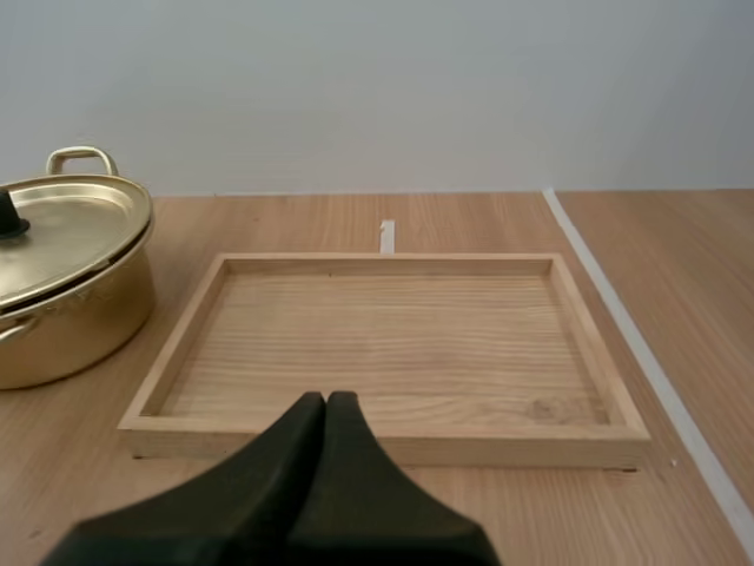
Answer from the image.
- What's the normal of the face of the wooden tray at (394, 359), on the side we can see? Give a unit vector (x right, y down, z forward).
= (-0.04, -0.79, -0.61)
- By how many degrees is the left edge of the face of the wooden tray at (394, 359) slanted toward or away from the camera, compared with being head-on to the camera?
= Away by 1 degree.
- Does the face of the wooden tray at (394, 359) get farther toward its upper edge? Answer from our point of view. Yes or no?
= Yes.
